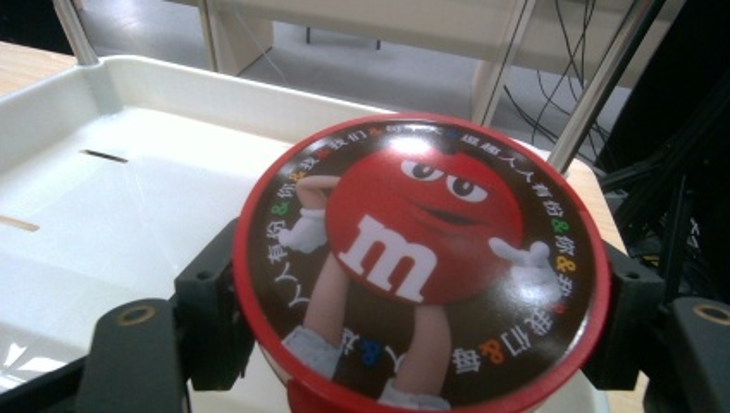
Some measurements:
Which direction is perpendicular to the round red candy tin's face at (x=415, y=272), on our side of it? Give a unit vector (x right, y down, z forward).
(0.02, -0.62, -0.78)
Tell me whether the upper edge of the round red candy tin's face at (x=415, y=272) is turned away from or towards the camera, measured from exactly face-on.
away from the camera
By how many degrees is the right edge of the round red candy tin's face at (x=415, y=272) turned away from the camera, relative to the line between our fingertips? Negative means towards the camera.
1
